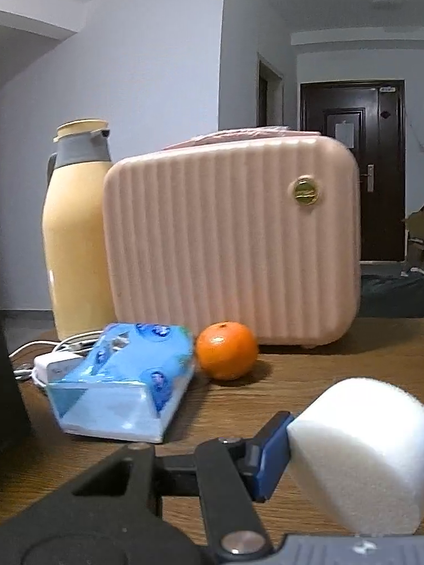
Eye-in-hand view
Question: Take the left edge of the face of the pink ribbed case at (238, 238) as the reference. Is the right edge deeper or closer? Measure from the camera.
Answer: closer

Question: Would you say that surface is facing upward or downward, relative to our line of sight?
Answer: down

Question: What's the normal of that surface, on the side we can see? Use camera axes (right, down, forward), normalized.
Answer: [-0.37, 0.24, -0.90]

